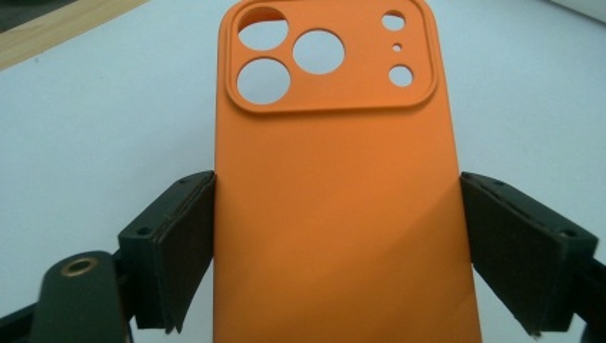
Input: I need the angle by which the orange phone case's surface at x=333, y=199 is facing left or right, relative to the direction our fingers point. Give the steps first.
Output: Normal (right, down, forward): (-0.01, -0.19, -0.98)
Fingers: (0.00, -0.32, 0.95)
Result: 0°
